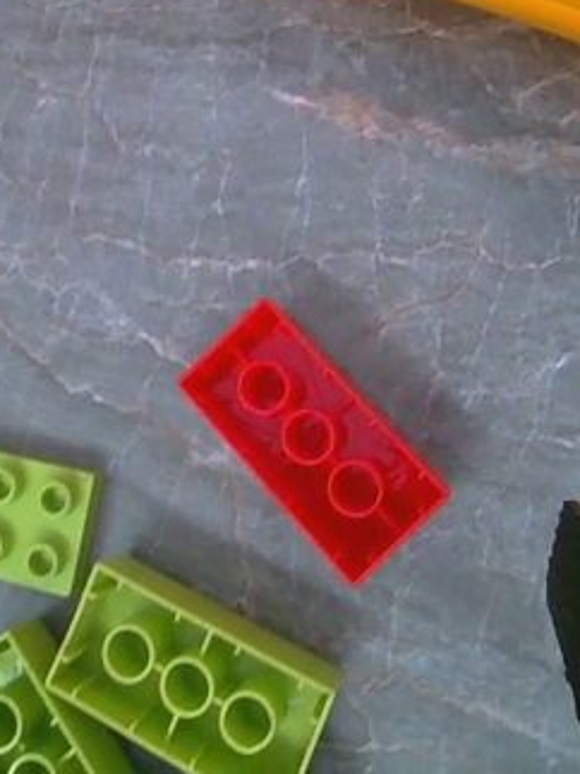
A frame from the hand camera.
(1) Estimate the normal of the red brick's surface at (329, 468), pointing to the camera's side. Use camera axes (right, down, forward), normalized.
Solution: x=-0.20, y=-0.03, z=-0.98
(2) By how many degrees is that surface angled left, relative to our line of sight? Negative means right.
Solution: 10
